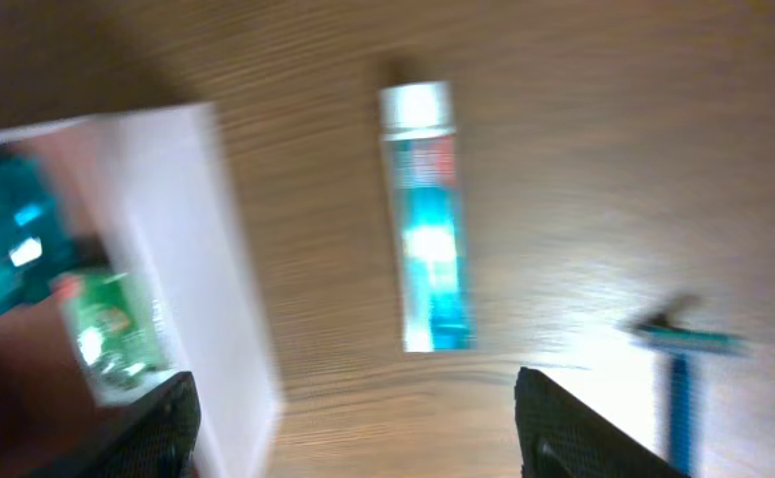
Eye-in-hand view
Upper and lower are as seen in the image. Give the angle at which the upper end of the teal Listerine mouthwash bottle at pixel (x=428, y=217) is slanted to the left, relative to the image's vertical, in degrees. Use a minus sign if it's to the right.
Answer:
5
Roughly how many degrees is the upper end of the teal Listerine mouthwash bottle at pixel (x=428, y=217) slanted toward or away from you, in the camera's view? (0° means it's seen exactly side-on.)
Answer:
toward by 23°
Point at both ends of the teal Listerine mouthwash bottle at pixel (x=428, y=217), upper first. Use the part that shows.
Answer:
(x=415, y=82) and (x=440, y=350)
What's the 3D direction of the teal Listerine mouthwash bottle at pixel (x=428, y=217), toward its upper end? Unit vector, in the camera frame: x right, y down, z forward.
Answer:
x=-0.12, y=-0.91, z=-0.40
